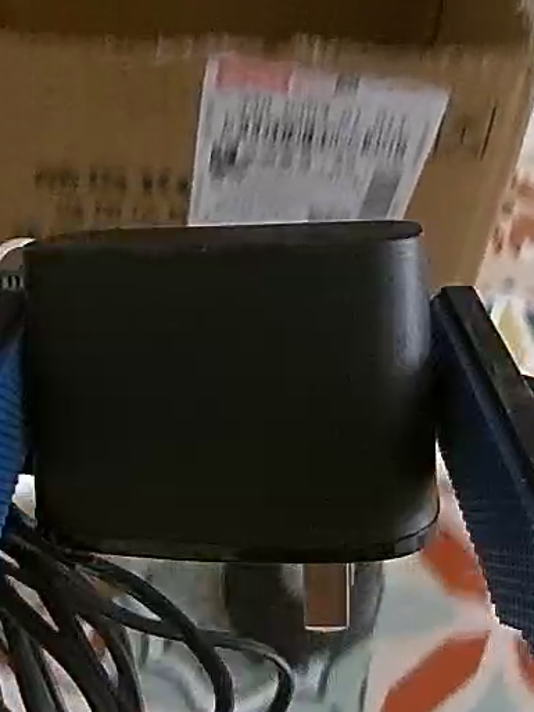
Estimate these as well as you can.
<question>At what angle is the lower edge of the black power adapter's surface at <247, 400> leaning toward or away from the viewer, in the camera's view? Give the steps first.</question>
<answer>Normal (right, down, forward): x=-0.07, y=0.08, z=-0.99
Result: 8° away from the viewer</answer>
